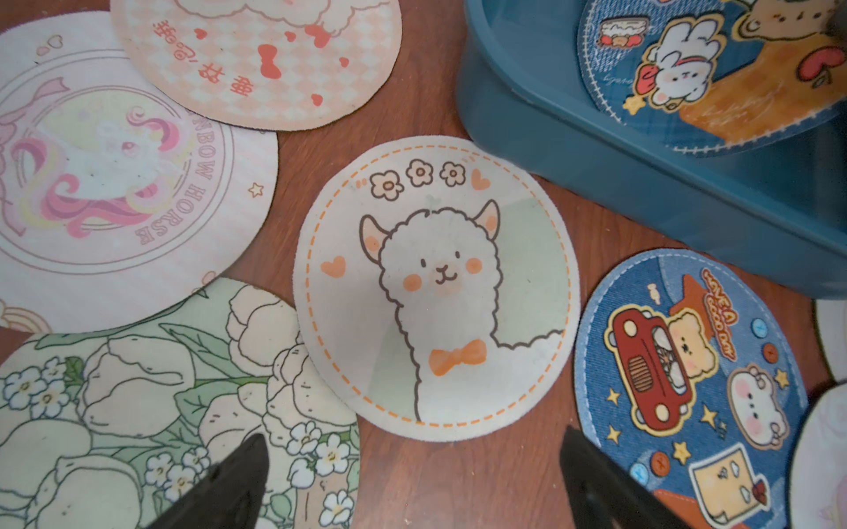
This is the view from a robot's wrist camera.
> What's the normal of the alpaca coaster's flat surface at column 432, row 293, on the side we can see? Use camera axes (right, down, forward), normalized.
[0.19, -0.22, -0.96]
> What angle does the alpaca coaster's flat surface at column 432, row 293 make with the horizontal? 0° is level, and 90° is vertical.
0 degrees
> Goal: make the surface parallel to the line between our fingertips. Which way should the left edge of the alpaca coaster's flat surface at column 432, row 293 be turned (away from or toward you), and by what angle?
turn it 10 degrees away from me
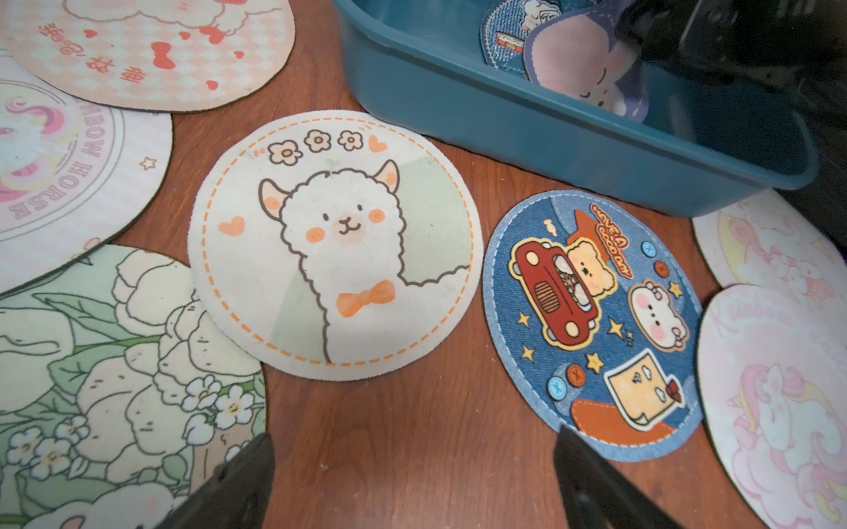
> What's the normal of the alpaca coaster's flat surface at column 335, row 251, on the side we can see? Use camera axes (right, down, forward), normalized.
[0.23, -0.37, -0.90]
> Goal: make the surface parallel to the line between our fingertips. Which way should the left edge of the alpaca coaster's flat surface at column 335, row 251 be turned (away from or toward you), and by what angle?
turn it 12 degrees away from me
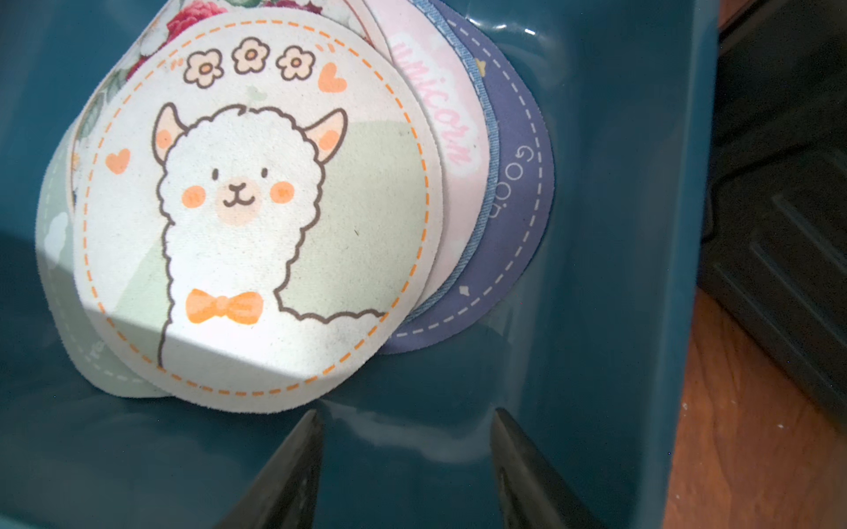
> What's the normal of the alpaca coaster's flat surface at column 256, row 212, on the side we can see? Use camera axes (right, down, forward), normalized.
[-0.03, -0.10, -0.99]
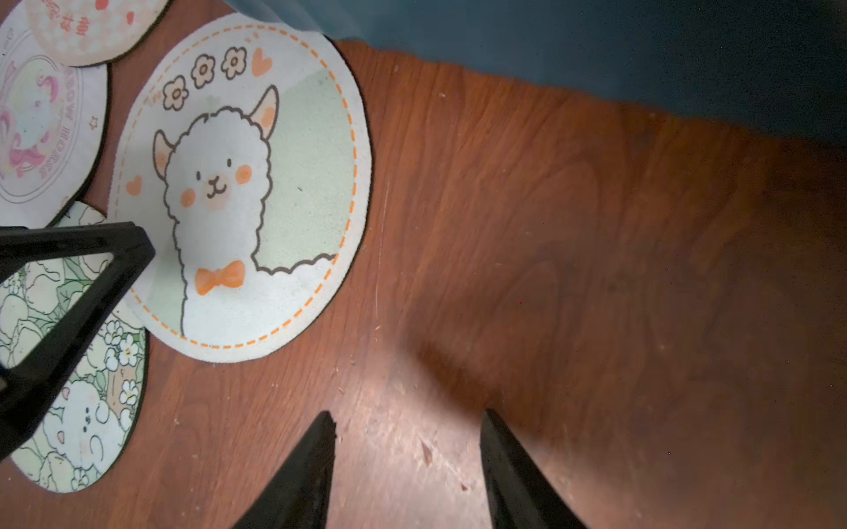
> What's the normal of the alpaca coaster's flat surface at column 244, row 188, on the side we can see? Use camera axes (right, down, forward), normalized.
[-0.24, -0.02, -0.97]
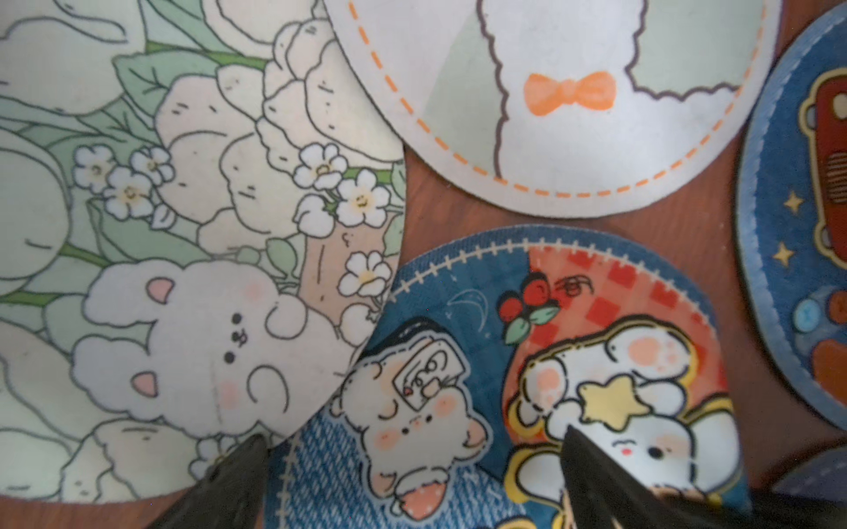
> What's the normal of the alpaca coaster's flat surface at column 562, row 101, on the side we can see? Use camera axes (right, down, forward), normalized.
[0.15, 0.01, -0.99]
